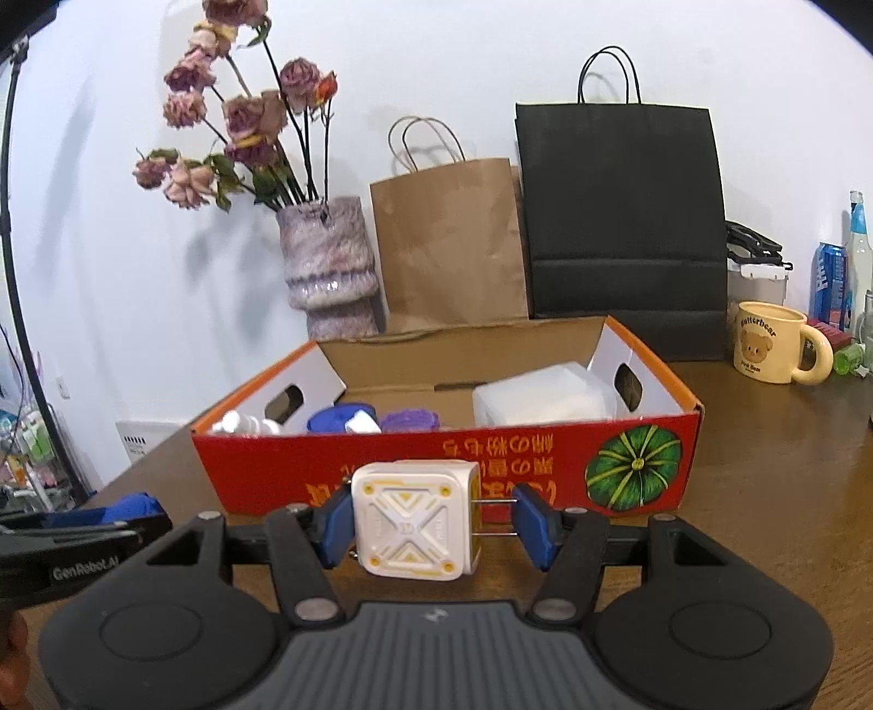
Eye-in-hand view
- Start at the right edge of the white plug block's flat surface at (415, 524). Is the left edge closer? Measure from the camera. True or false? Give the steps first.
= Normal (right, down, forward): (-0.20, -0.08, -0.98)
Result: False
